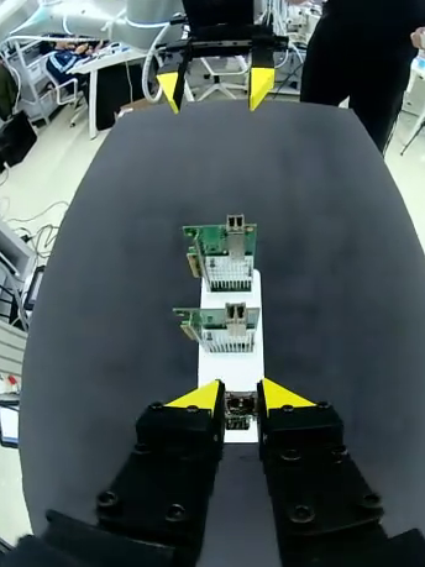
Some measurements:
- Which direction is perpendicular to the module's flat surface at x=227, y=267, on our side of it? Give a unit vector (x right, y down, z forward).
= x=-0.05, y=0.88, z=-0.47
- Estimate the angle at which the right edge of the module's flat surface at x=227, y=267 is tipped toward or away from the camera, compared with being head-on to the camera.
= 3° toward.
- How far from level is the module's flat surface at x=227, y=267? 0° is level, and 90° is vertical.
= 87°.
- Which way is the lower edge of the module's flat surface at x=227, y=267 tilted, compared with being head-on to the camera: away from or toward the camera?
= Away.
